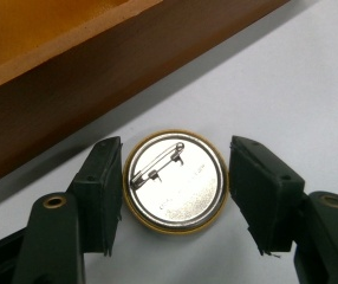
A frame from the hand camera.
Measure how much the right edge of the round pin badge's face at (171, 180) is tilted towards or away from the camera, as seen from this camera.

away by 5 deg

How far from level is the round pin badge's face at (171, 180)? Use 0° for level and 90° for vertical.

5 deg

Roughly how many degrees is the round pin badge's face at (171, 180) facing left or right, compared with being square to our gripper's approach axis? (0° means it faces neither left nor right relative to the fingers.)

right by 1 deg

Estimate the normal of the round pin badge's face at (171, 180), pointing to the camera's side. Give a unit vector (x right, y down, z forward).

[0.08, -0.28, -0.96]

